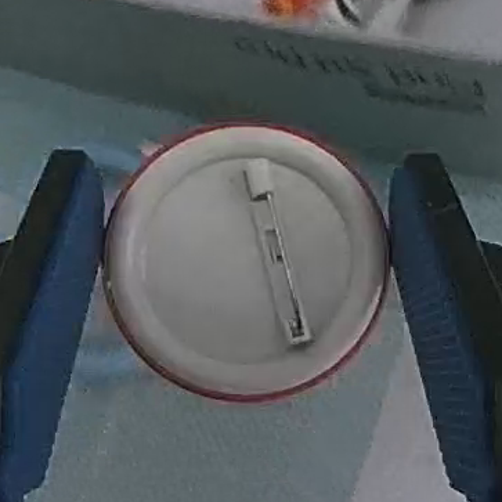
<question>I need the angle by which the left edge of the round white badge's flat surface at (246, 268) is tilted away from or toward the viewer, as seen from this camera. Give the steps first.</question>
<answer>Normal (right, down, forward): [0.02, -0.11, -0.99]
Result: 1° toward.</answer>
